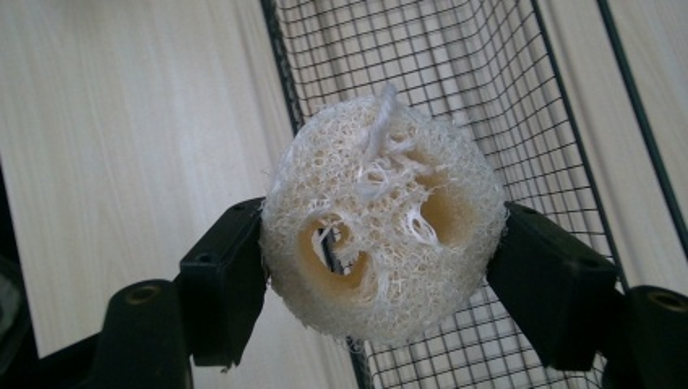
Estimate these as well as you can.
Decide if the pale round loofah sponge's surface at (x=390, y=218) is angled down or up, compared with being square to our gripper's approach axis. up
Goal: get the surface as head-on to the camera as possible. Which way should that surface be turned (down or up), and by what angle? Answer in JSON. {"turn": "up", "degrees": 10}
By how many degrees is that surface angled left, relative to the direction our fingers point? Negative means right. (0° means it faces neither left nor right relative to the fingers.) -2
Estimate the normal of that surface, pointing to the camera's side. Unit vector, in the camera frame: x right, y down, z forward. [0.04, 0.11, -0.99]
